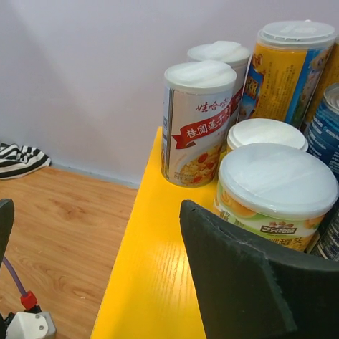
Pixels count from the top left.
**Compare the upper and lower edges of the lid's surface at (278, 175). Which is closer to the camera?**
lower

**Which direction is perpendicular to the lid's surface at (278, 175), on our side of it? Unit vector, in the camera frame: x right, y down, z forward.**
(0.02, -0.75, -0.66)

